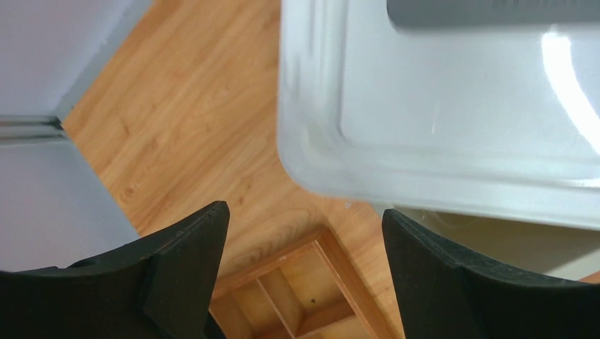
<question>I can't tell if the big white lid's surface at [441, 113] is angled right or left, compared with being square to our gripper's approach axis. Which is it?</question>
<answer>Left</answer>
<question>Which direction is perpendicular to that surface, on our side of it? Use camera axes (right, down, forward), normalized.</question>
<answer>(-0.34, 0.17, -0.92)</answer>
